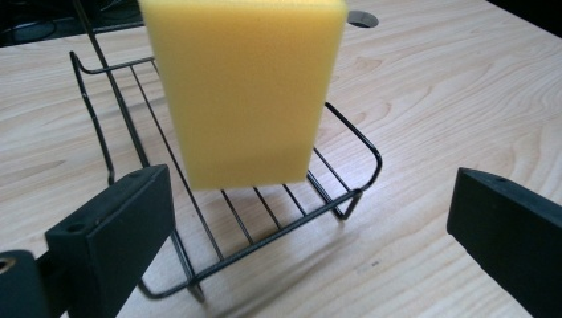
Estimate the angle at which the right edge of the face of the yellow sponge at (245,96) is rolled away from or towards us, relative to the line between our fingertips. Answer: 7 degrees away
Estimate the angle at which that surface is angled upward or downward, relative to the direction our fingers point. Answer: 29 degrees down
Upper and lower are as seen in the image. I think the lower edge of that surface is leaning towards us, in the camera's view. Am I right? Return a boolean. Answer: False
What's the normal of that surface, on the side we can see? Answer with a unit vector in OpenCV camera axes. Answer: (0.12, 0.72, -0.68)
